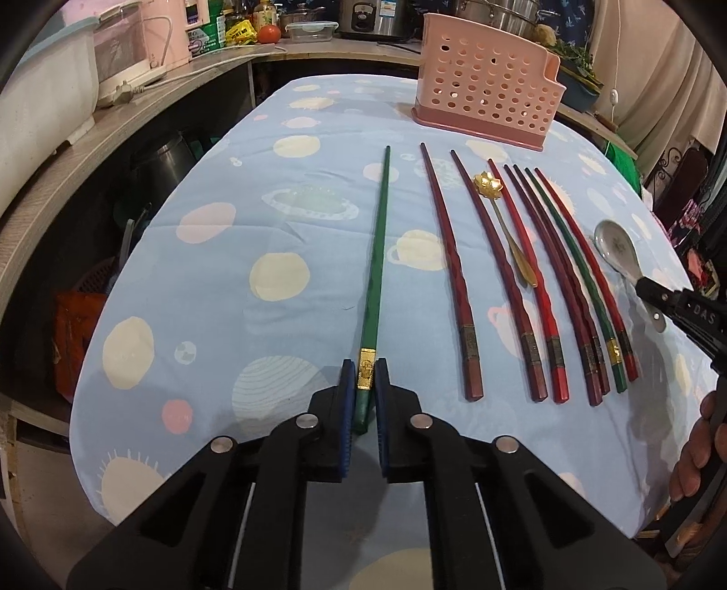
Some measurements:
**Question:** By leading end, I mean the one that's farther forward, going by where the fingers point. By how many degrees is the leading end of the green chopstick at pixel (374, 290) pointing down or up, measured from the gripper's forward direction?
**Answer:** 42 deg up

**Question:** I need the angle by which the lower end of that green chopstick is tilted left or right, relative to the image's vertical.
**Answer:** 6 deg left

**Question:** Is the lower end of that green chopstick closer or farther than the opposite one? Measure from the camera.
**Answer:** Closer

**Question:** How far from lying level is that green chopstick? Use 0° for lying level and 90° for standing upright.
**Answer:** 0 deg

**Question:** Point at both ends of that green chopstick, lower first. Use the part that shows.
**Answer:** (358, 434) and (387, 145)

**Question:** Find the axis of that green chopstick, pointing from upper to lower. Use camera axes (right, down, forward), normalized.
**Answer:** (-0.10, 0.84, -0.54)

